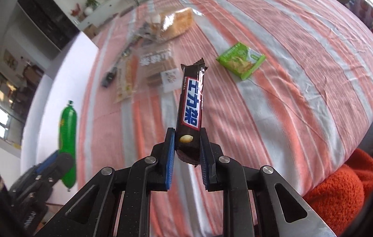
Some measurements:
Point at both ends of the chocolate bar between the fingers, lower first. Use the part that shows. [184, 164] and [195, 57]
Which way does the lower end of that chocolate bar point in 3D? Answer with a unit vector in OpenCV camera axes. x=-0.11, y=0.86, z=-0.50
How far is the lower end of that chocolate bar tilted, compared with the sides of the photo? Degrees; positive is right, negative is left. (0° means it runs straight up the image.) -6
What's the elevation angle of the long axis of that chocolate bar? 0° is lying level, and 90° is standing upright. 10°
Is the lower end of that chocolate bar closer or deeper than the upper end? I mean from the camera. Closer
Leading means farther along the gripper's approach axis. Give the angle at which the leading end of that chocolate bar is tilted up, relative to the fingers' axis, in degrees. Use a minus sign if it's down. 36
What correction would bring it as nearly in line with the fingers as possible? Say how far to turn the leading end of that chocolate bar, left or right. Turn it left by 8°
